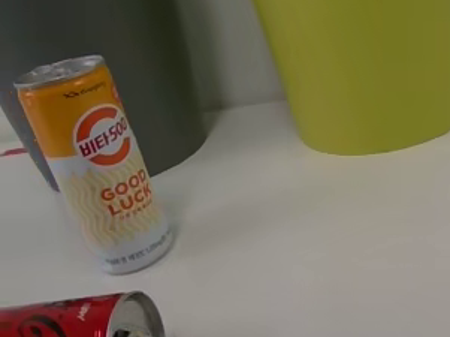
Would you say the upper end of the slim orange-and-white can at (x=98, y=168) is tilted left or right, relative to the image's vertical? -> Left
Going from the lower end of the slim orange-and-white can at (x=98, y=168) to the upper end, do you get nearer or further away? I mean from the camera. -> Nearer
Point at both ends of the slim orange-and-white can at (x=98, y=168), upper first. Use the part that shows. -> (x=56, y=62) and (x=138, y=268)
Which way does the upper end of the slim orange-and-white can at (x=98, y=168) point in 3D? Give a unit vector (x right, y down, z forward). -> (-0.26, -0.90, -0.35)
